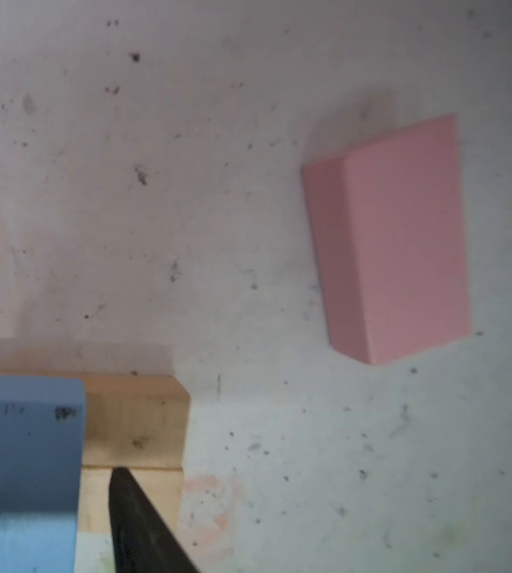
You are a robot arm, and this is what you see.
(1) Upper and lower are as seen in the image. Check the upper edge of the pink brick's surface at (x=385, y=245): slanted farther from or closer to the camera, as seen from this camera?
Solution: Closer to the camera
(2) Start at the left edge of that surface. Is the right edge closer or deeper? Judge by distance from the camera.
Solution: Deeper
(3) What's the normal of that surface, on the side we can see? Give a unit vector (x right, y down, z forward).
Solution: (0.52, 0.19, -0.83)
